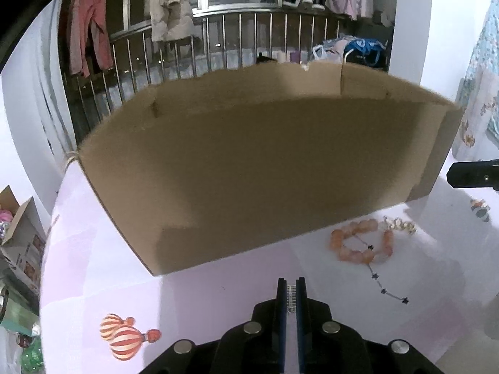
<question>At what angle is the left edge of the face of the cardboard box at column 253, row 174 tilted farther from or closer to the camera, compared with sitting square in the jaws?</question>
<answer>closer by 21 degrees</answer>
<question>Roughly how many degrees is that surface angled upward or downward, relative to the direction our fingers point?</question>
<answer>down by 36 degrees</answer>
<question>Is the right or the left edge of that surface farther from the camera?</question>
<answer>right</answer>
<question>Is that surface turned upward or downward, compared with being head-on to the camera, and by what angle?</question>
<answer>down by 35 degrees</answer>
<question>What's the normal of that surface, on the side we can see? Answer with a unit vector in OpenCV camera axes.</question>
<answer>(0.24, 0.59, -0.77)</answer>
